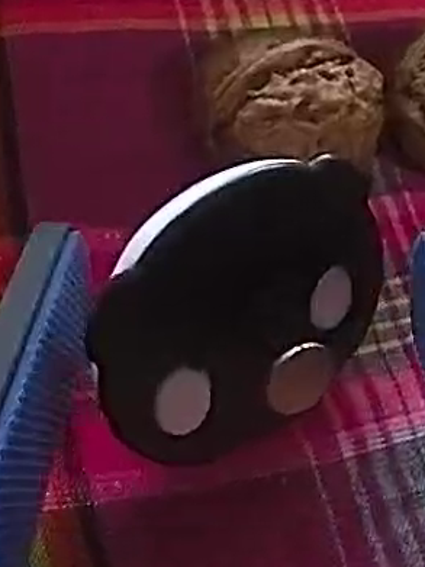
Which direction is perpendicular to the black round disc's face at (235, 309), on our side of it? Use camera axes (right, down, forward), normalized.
x=0.47, y=0.39, z=-0.79

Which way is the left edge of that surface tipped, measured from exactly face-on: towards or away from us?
towards

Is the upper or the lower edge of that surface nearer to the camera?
upper

